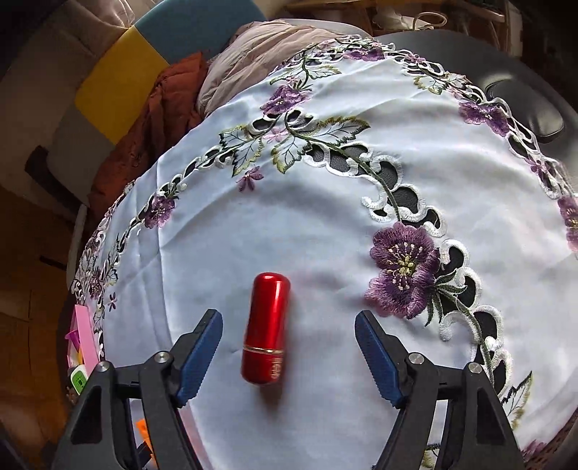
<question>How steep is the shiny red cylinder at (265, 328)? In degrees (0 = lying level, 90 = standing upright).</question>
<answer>2°</answer>
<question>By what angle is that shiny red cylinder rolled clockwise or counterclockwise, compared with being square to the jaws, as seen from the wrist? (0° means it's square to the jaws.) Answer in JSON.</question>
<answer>{"direction": "clockwise", "degrees": 8}</answer>
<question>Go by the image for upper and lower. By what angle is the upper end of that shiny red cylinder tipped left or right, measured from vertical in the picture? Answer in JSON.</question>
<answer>{"direction": "right", "degrees": 7}</answer>
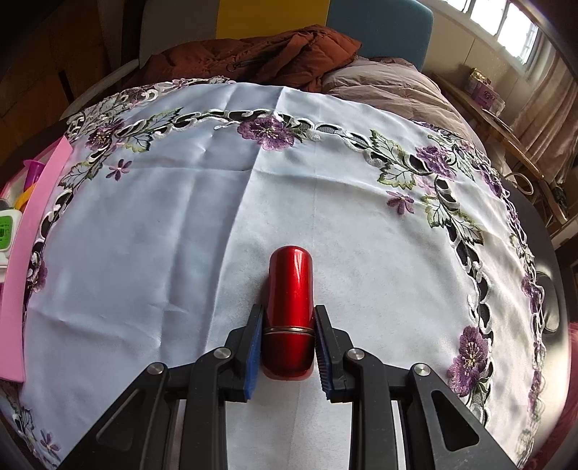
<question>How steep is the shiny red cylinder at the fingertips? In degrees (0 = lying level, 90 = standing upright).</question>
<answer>0°</answer>
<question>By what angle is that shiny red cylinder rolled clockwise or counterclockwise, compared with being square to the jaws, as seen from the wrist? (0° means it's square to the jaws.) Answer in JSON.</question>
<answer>{"direction": "clockwise", "degrees": 2}</answer>
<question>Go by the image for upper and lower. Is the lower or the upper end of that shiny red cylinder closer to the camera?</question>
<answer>lower</answer>
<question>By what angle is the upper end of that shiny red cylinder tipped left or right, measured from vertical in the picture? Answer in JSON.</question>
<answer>{"direction": "right", "degrees": 1}</answer>
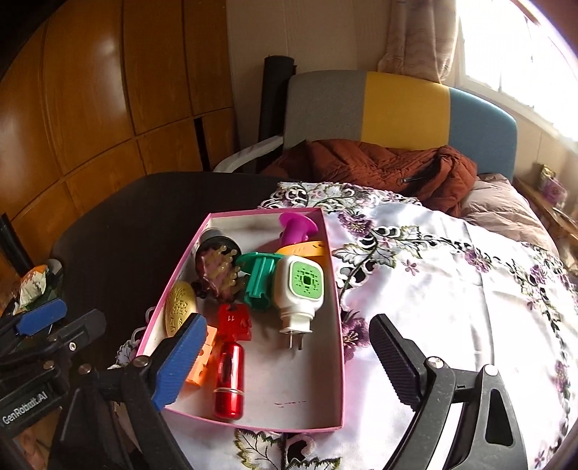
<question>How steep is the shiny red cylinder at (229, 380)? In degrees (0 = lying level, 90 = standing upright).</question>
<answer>1°</answer>
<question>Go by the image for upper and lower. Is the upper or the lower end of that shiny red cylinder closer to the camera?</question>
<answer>lower</answer>
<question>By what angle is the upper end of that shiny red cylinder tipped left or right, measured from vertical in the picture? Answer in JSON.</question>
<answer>{"direction": "right", "degrees": 1}</answer>
